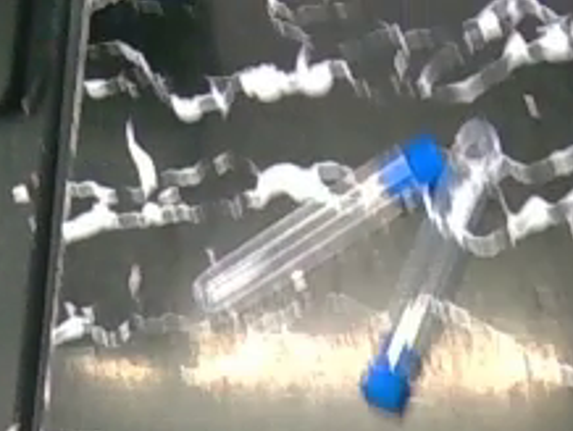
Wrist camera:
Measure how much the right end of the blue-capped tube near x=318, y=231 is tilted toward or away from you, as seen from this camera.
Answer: 0°.
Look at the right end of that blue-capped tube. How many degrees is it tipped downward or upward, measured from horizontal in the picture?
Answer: 32° upward.
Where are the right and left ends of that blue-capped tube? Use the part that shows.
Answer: x=443, y=154 and x=199, y=305
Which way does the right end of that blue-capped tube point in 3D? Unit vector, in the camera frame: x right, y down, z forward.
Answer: x=0.86, y=-0.51, z=-0.02
